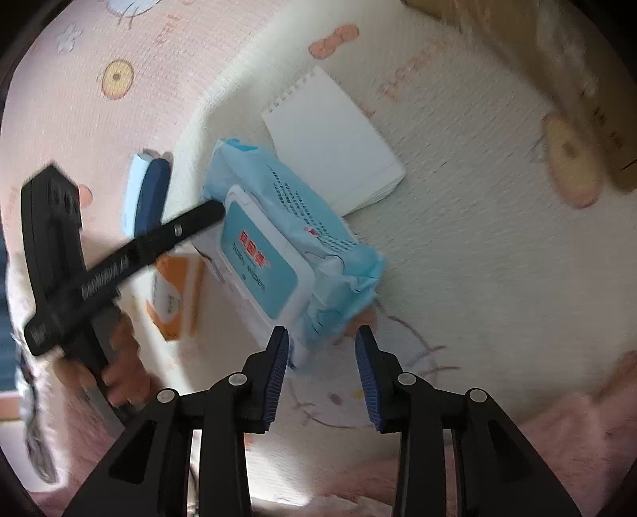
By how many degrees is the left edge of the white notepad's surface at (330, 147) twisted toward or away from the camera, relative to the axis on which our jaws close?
32° away from the camera.
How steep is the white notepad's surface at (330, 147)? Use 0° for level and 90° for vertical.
1°.
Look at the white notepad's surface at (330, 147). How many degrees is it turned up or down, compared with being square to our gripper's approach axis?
10° up.
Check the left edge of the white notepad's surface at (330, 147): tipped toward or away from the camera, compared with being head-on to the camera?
Away from the camera.
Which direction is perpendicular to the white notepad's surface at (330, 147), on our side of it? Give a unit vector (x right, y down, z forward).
[-0.54, 0.03, -0.84]
